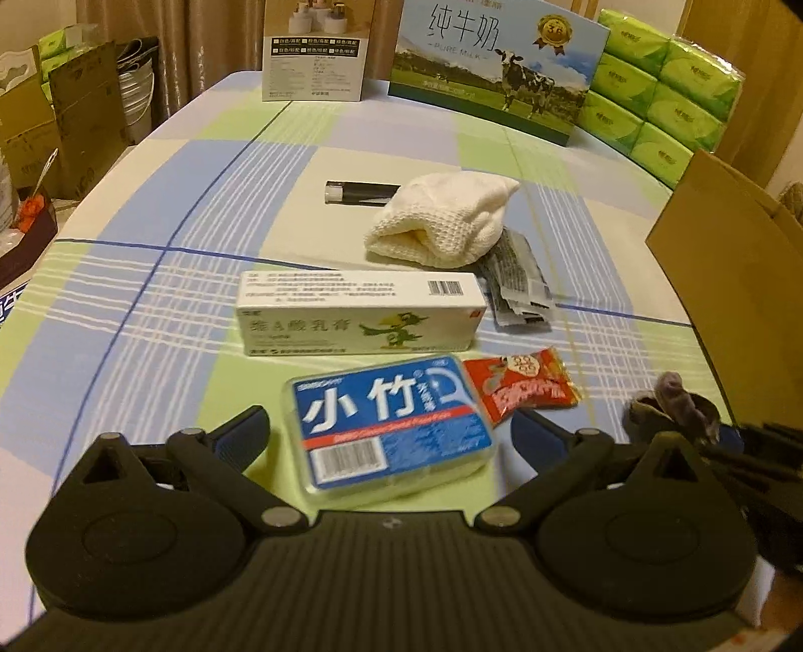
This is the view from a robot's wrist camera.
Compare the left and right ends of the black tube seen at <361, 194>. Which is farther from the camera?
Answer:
the right end
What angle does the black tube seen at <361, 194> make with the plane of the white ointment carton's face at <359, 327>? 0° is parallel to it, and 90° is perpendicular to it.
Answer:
1 degree
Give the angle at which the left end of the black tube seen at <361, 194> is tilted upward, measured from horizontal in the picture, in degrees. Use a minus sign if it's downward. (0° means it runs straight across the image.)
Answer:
2
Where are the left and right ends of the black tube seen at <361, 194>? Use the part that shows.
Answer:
<324, 193> and <399, 195>
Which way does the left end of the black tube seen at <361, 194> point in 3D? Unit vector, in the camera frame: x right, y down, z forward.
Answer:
[-0.97, 0.03, -0.25]
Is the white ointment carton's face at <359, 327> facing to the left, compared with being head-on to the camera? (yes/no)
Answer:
no
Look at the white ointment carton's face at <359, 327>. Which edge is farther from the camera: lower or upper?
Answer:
the lower edge
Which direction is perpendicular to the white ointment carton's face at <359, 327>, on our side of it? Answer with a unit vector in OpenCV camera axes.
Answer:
[0.18, 0.72, -0.67]
